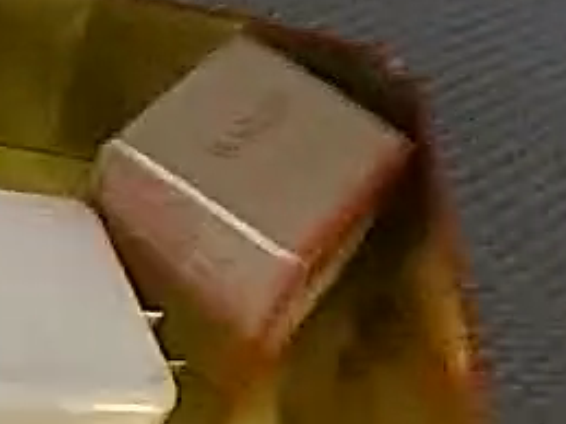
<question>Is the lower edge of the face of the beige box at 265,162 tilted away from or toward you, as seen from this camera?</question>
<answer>Toward me</answer>
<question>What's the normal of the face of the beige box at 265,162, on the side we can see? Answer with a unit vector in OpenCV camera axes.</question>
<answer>(0.33, -0.55, -0.77)</answer>
